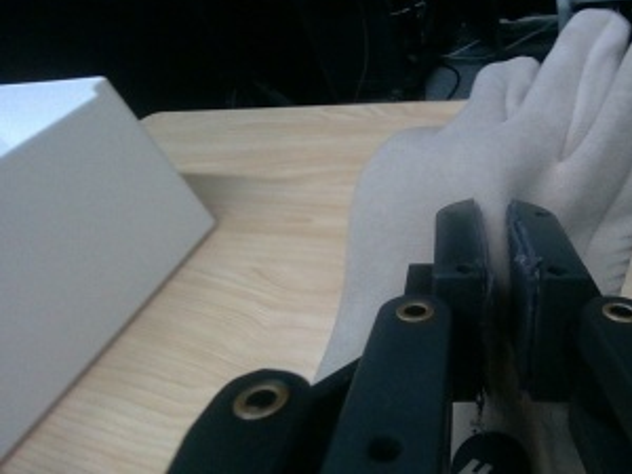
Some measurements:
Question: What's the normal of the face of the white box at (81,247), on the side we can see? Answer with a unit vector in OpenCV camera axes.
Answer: (0.79, 0.09, -0.61)

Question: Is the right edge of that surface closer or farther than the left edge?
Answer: Farther.

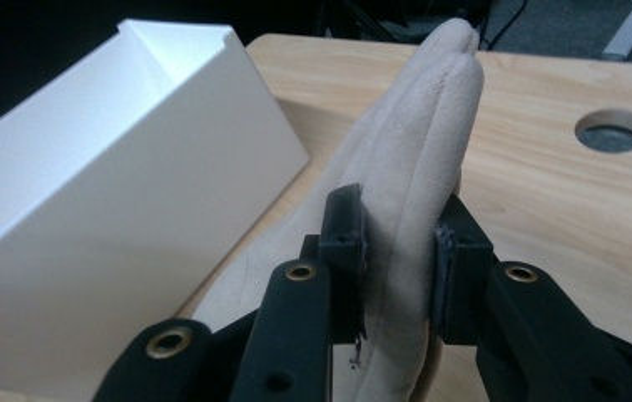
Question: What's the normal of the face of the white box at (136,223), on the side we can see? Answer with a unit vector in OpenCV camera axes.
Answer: (0.69, 0.33, -0.65)

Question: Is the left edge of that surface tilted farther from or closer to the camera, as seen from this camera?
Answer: Closer.

